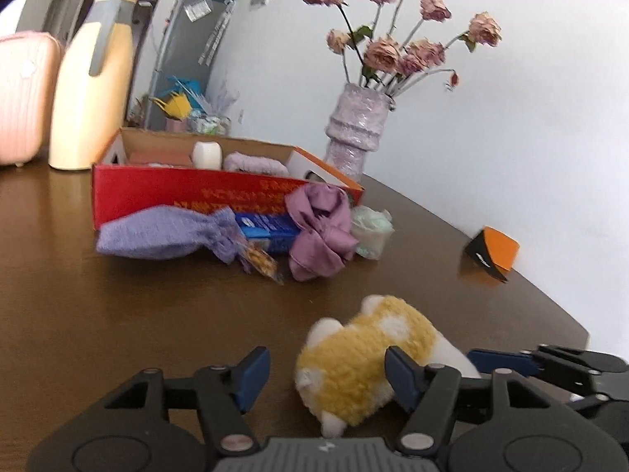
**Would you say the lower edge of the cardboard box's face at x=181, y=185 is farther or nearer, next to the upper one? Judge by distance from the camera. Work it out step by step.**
Normal (right, down, forward): x=0.45, y=0.52, z=-0.73
Result: farther

